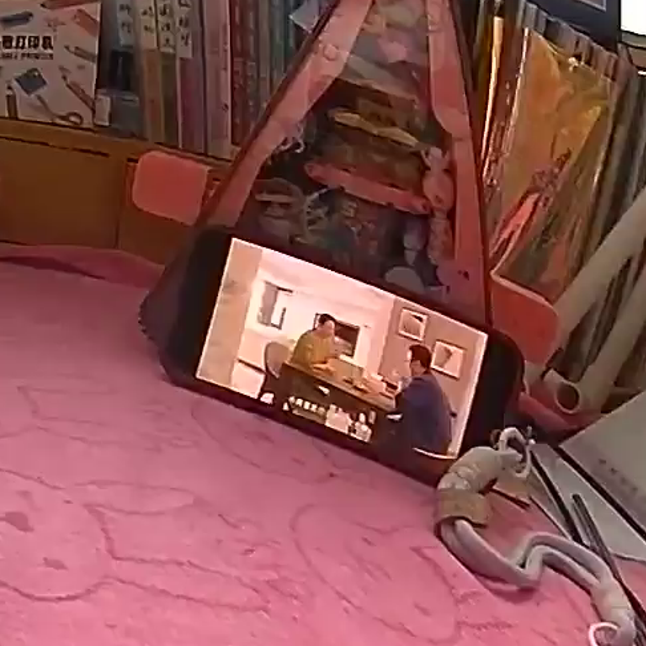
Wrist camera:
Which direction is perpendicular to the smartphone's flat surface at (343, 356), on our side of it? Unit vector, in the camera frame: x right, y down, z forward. [0.07, -0.23, -0.97]
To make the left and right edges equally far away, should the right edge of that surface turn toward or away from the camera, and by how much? Turn it 5 deg toward the camera
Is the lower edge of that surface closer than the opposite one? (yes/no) Yes
